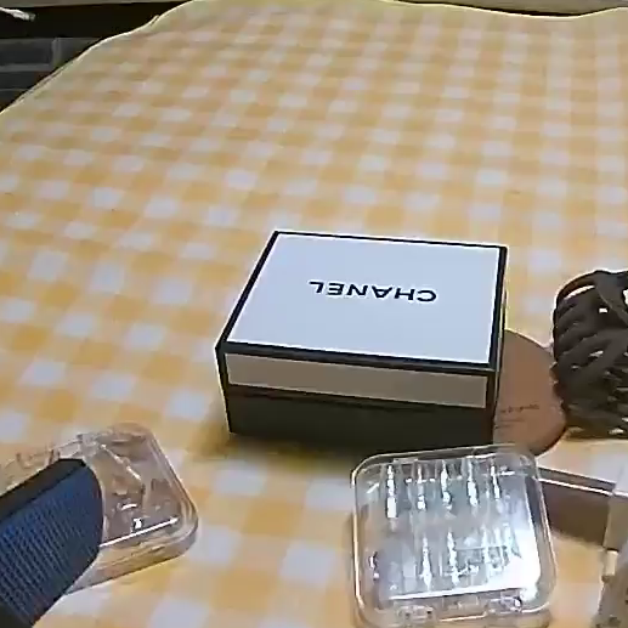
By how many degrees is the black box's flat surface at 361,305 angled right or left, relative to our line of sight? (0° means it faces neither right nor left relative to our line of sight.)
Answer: 4 degrees left
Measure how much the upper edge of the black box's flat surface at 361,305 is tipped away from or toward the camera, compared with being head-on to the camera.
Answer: 53 degrees away
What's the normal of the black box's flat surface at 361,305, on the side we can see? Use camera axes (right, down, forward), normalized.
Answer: (-0.07, -0.80, -0.60)
